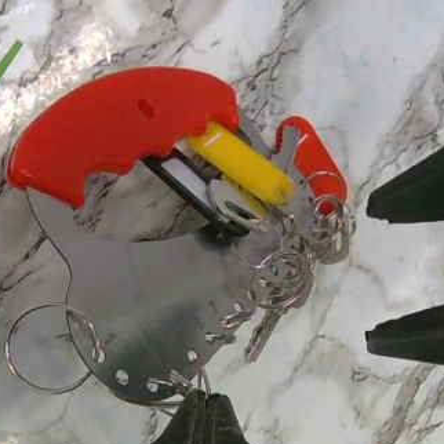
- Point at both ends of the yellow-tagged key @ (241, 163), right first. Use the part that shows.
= (288, 198) and (193, 127)
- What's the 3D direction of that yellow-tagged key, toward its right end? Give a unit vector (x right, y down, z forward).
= [0.81, 0.57, 0.09]
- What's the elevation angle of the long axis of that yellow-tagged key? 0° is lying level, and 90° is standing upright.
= 18 degrees
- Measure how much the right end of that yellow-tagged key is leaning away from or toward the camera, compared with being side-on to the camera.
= 4 degrees away from the camera
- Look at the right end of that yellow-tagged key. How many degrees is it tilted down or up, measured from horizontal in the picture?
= 37 degrees down
